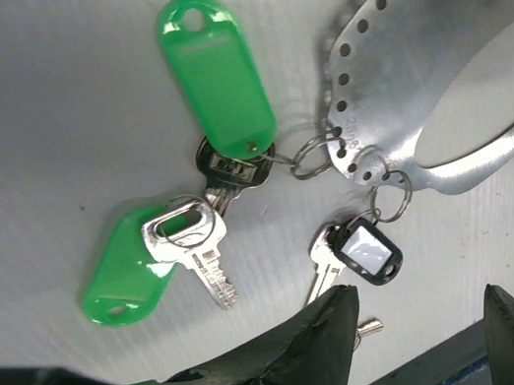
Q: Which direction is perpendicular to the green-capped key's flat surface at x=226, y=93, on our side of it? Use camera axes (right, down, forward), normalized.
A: [0.33, 0.39, -0.86]
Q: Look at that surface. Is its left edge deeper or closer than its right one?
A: closer
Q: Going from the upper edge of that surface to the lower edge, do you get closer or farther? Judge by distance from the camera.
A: farther
